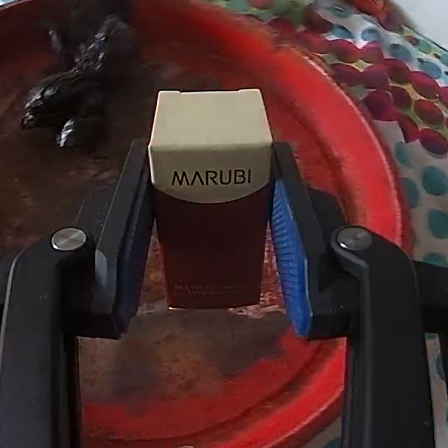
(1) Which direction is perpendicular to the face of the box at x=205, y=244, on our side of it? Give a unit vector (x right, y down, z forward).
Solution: x=0.01, y=0.70, z=-0.71
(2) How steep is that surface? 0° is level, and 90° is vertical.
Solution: 72 degrees.
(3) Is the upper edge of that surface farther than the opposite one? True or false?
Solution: False.
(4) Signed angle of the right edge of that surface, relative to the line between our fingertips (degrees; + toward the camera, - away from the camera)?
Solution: 1
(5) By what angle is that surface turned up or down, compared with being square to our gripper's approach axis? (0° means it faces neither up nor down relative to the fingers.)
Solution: 6 degrees down.
